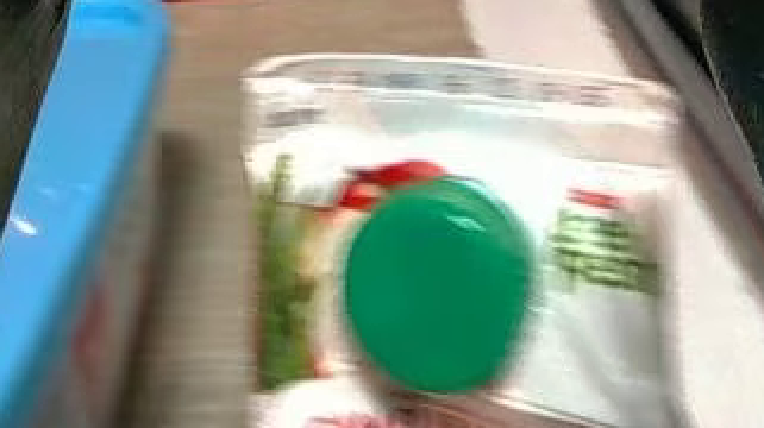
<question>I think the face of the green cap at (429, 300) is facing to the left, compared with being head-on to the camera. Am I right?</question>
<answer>yes</answer>
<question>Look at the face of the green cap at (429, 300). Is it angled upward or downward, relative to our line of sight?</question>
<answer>down</answer>
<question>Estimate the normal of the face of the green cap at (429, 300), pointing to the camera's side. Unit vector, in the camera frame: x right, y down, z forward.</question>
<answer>(-0.20, 0.24, -0.95)</answer>
